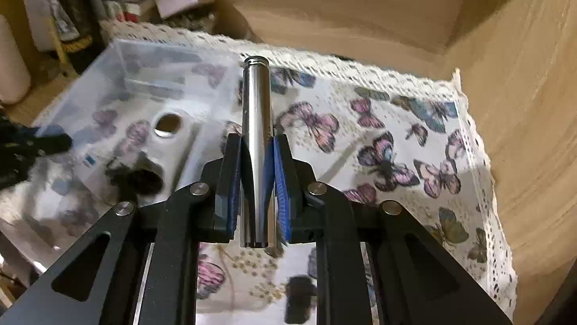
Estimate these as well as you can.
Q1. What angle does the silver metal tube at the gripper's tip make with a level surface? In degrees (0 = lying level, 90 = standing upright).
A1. 12°.

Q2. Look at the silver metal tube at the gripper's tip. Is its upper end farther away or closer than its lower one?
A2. Farther away.

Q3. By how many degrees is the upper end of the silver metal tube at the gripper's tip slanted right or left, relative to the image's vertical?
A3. 0°.

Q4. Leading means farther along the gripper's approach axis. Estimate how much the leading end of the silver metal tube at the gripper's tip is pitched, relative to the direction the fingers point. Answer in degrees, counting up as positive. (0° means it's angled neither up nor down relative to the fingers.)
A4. 38

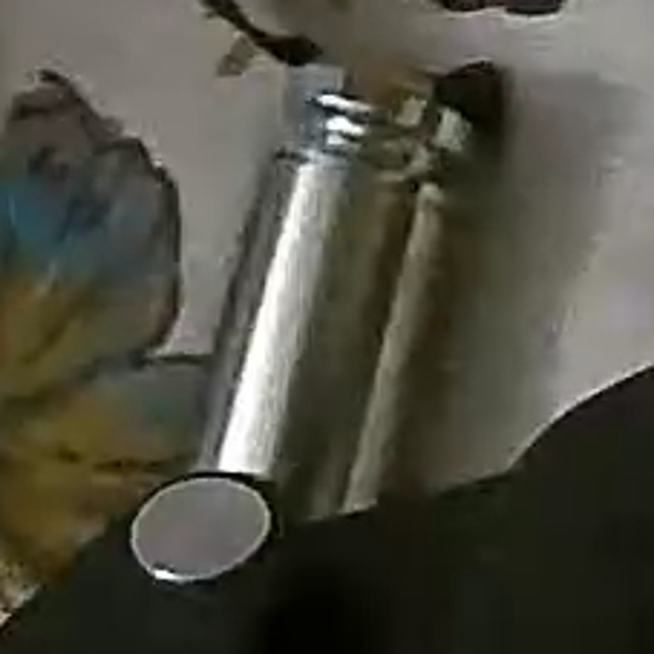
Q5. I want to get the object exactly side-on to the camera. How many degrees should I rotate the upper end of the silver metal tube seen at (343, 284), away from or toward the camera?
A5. Turn it 7° toward the camera.

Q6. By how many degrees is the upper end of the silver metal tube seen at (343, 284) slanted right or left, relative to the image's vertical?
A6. 13° right.

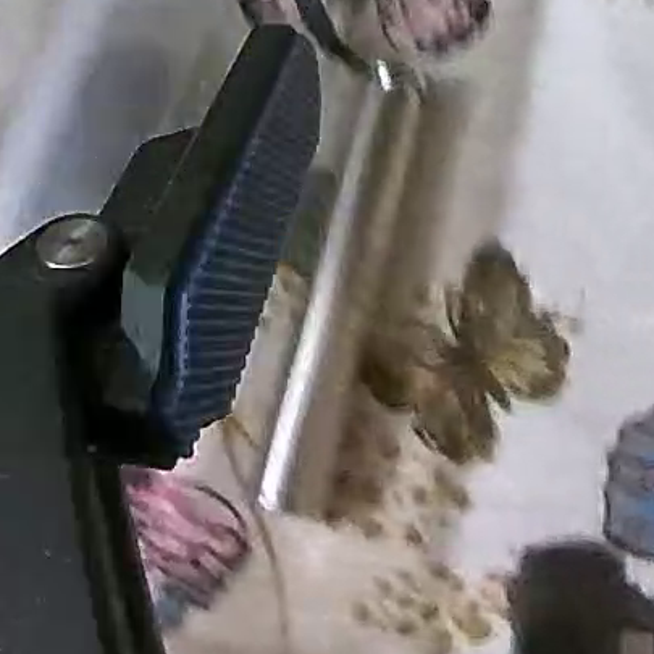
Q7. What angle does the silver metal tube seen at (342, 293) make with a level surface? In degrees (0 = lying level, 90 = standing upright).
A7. 0°.

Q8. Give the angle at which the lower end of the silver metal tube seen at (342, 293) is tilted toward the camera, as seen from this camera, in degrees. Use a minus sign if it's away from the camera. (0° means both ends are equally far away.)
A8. 17

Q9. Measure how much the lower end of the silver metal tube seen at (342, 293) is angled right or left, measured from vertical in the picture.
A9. 15° left.

